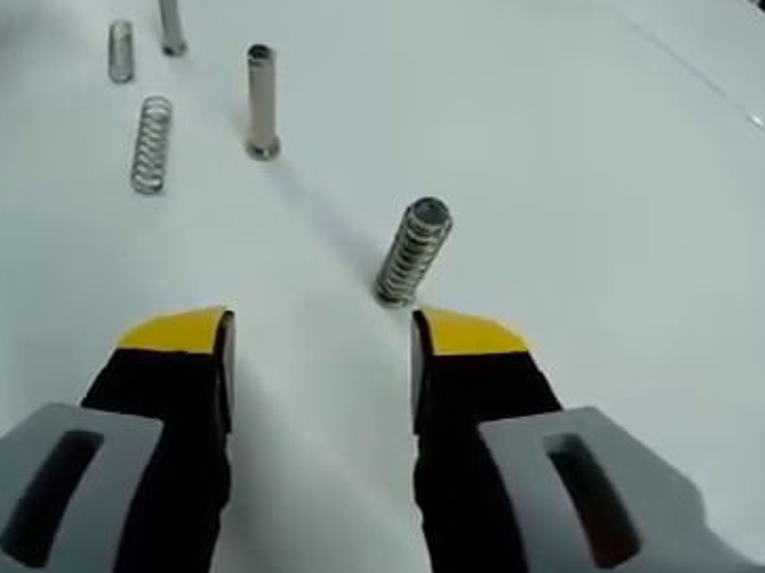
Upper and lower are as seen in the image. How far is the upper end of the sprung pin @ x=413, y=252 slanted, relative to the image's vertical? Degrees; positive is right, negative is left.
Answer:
26
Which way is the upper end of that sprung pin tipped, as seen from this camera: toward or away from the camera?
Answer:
Toward
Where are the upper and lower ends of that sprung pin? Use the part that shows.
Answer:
x=438, y=198 and x=387, y=305
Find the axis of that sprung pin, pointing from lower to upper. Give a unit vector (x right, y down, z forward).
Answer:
(0.21, -0.47, -0.86)
